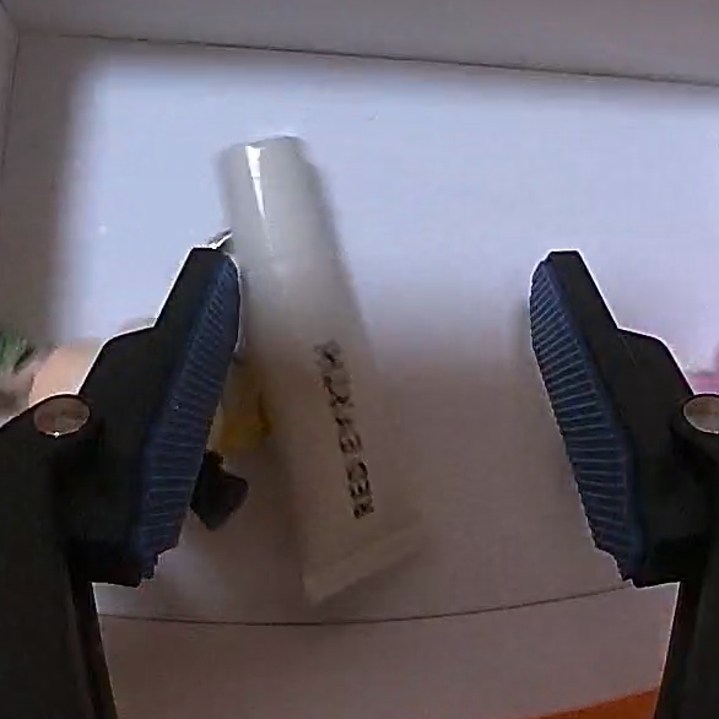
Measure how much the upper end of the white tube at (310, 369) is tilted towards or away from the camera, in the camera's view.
6 degrees towards
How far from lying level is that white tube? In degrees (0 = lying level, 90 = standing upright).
1 degree
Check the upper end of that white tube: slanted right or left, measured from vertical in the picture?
Left
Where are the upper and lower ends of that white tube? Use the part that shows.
(256, 140) and (372, 593)
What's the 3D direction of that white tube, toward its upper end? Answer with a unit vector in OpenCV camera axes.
x=-0.24, y=-0.97, z=-0.10
